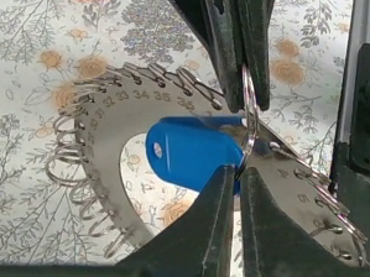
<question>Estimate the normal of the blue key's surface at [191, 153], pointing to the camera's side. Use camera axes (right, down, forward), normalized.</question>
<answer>(-0.73, 0.27, -0.63)</answer>
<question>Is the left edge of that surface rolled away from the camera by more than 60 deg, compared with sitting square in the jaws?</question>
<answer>no</answer>
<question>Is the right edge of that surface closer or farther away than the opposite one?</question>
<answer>closer</answer>
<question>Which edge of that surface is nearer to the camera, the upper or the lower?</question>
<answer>the upper edge</answer>
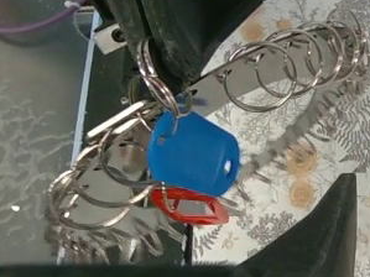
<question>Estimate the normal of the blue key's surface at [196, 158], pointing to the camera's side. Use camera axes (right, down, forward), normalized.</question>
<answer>(0.41, 0.18, -0.90)</answer>
